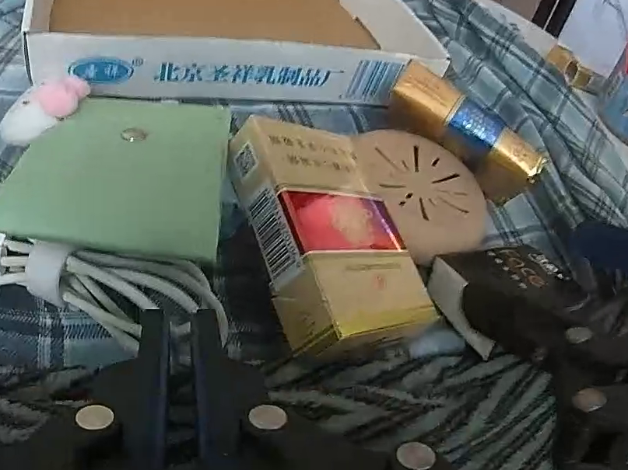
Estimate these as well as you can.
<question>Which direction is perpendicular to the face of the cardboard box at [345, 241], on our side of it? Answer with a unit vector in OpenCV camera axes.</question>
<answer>x=0.58, y=-0.53, z=-0.62</answer>
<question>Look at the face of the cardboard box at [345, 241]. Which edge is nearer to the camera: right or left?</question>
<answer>The left edge.</answer>
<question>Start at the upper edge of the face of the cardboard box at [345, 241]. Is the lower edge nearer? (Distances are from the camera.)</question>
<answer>Yes.</answer>
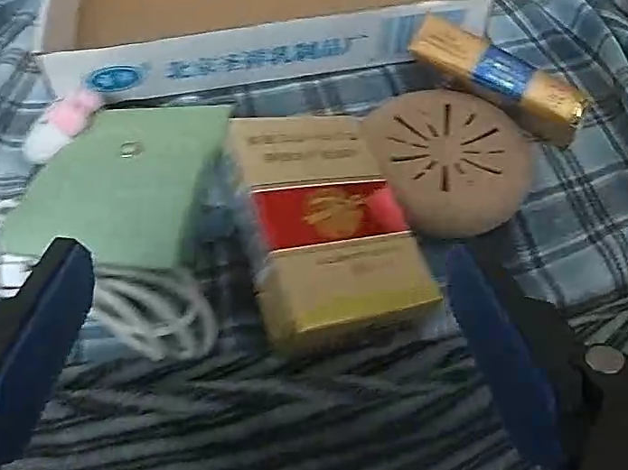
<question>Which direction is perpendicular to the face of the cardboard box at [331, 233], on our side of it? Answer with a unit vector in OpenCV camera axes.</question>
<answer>x=0.31, y=-0.52, z=-0.80</answer>
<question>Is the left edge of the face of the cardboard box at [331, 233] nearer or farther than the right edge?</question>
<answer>Nearer.</answer>
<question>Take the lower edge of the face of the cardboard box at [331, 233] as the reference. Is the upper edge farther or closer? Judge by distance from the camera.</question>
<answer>Farther.</answer>
